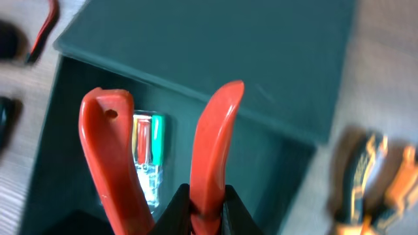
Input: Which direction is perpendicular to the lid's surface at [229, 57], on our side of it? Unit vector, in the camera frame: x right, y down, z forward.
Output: (0.07, -0.38, -0.92)
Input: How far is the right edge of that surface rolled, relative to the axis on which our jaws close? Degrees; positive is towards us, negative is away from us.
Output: -4
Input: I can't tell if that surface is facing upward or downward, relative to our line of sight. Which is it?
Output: Up
